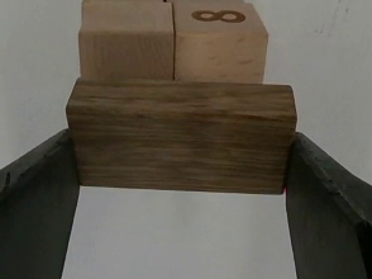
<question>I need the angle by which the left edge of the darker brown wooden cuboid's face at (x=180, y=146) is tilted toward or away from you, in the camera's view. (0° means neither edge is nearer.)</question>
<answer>Away by 3°.</answer>
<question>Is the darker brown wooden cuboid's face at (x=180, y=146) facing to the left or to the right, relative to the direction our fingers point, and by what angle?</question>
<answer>0°.</answer>
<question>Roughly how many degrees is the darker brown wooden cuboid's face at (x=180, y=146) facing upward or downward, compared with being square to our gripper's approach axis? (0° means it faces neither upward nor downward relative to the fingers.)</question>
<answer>Up by 19°.</answer>
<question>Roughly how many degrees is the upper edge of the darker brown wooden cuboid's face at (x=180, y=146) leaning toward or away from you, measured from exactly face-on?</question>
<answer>Toward by 39°.</answer>
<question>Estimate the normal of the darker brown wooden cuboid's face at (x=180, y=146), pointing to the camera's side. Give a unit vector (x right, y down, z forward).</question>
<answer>x=-0.03, y=0.62, z=-0.78</answer>
